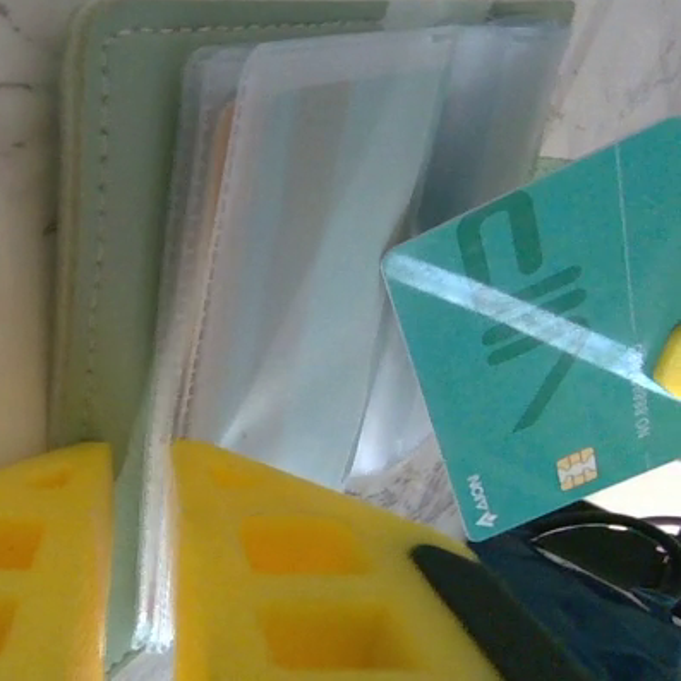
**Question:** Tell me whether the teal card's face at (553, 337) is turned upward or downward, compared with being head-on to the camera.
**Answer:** downward

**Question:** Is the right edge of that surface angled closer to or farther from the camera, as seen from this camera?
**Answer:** farther from the camera

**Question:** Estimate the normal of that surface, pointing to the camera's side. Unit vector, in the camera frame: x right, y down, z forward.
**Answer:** [0.32, 0.53, -0.78]

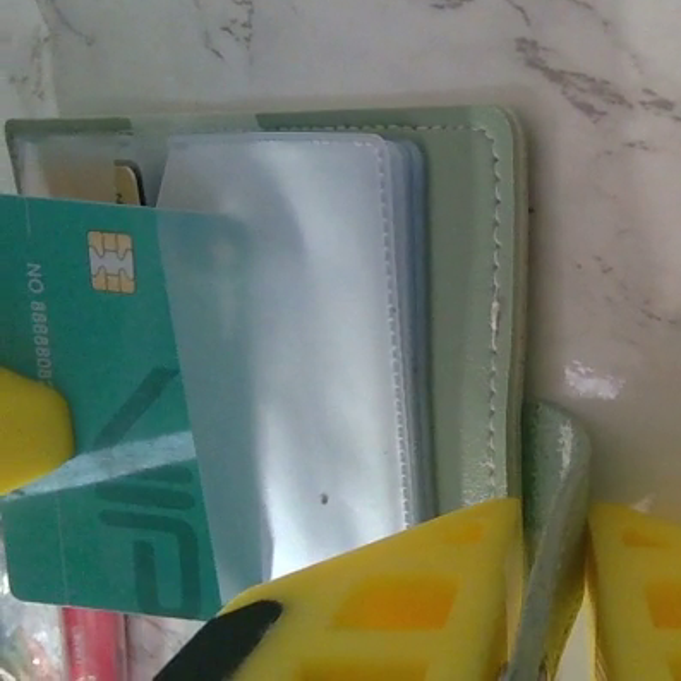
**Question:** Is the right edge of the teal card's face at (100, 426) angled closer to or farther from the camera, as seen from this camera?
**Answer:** closer to the camera

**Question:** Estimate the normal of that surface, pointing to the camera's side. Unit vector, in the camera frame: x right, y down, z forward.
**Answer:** [-0.37, 0.32, -0.87]

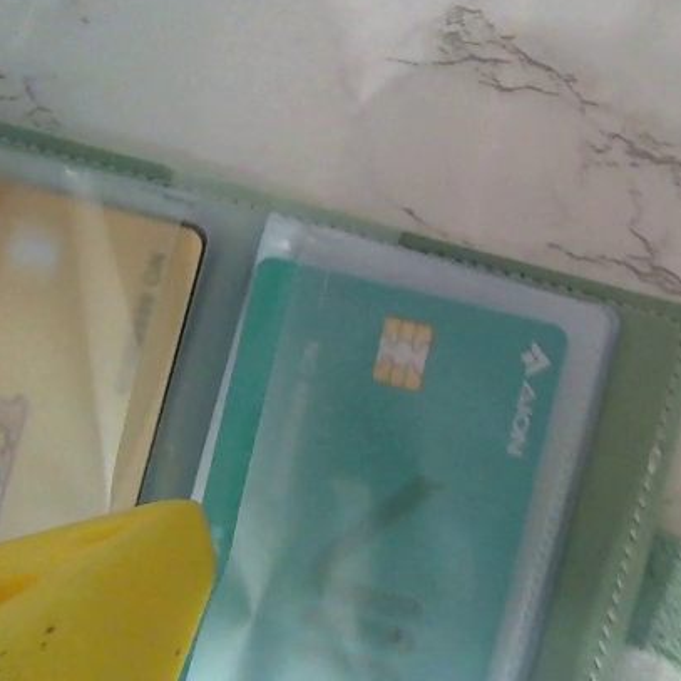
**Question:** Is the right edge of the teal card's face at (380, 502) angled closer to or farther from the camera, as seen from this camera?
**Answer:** closer to the camera

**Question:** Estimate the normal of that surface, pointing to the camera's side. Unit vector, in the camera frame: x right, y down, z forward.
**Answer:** [-0.25, 0.10, -0.96]

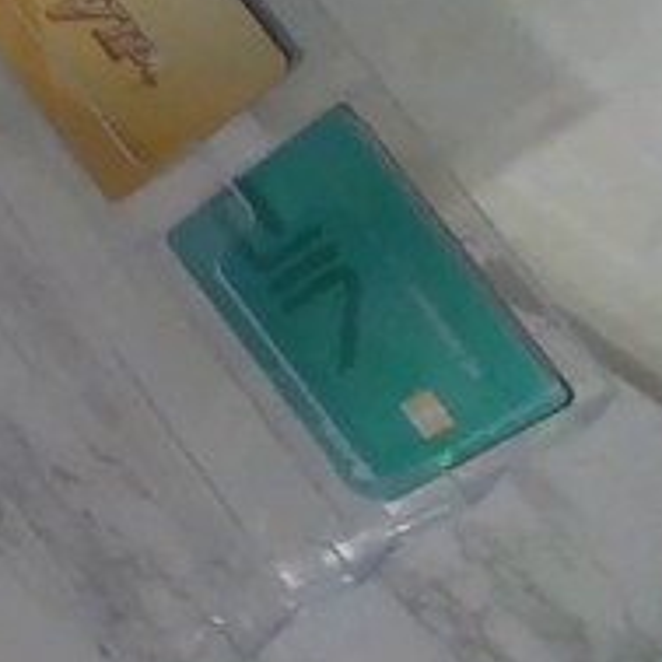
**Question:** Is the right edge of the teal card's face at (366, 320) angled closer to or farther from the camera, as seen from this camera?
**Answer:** closer to the camera

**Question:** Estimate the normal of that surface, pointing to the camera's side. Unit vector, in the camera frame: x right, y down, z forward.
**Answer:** [-0.20, 0.26, -0.95]

